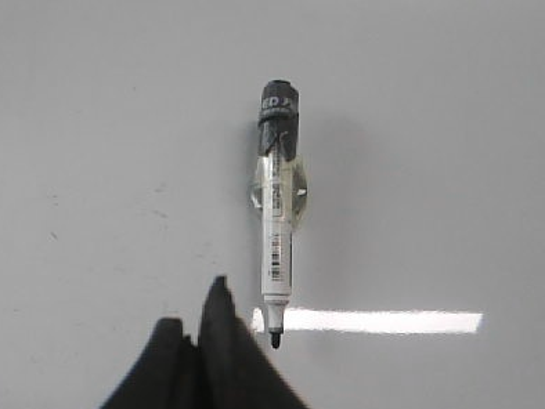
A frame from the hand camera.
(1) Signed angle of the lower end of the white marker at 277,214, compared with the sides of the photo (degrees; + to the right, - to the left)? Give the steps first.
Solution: Ends: lower 275,347; upper 279,80
Result: -1
